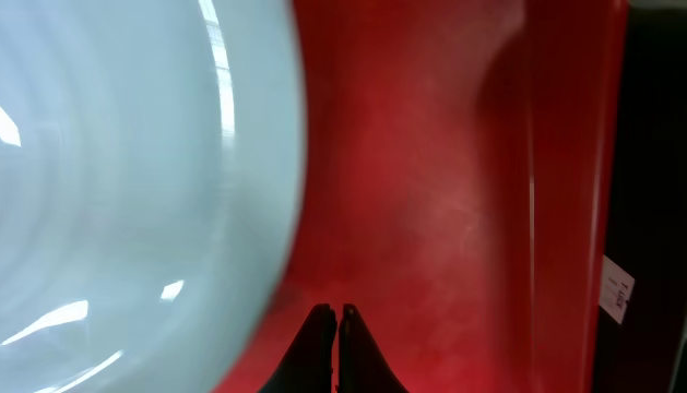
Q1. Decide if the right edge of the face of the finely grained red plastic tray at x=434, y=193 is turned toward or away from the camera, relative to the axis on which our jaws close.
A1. away from the camera

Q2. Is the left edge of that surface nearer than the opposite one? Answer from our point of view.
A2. yes

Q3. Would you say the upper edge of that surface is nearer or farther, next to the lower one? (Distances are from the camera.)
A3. nearer

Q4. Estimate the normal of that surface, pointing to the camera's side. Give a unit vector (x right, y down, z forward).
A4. (0.15, 0.30, -0.94)

